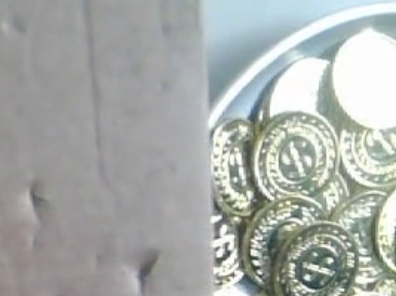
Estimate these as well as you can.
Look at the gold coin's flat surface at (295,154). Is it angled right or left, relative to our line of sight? right
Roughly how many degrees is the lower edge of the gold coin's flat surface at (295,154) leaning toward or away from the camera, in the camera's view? toward by 4 deg
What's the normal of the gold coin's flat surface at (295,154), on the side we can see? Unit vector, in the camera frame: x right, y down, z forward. [0.59, -0.08, -0.80]
